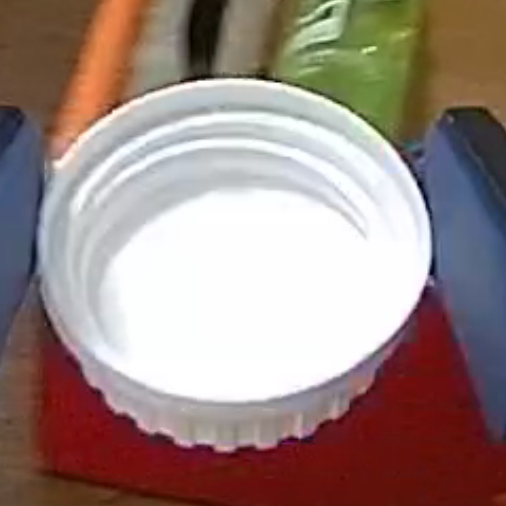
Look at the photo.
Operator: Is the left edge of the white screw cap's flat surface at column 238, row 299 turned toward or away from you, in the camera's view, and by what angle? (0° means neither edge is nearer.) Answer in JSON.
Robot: {"direction": "away", "degrees": 4}
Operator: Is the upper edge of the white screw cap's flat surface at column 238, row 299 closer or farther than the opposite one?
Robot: farther
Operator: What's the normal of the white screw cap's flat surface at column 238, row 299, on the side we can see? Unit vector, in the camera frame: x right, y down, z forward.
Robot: [-0.05, -0.52, -0.85]
